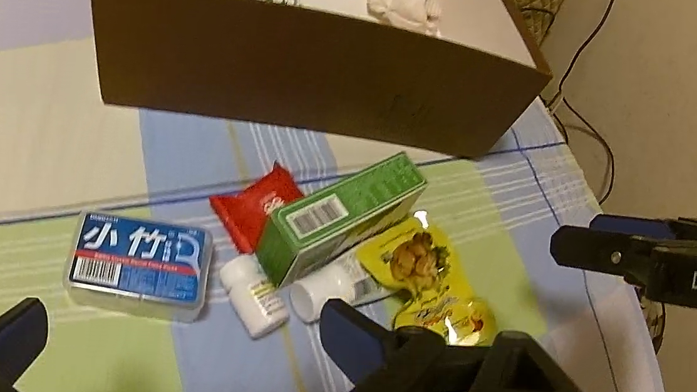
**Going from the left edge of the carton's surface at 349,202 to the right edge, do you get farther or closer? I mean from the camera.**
Farther

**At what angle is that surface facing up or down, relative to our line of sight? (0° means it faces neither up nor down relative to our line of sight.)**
31° up

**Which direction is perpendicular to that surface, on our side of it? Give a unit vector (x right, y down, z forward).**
[0.36, -0.50, -0.79]

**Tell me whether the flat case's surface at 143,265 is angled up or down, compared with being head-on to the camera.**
Up

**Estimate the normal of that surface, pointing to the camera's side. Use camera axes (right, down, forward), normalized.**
[0.35, -0.50, -0.79]

